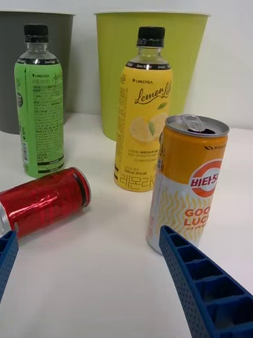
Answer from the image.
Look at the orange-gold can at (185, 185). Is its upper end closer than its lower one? Yes
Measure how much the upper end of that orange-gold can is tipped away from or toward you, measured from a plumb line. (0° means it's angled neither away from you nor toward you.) 0°
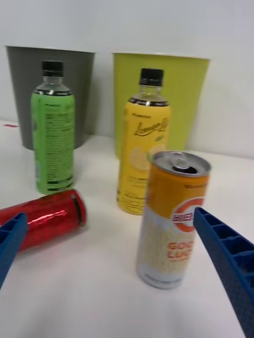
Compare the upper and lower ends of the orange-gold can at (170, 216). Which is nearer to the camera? Upper
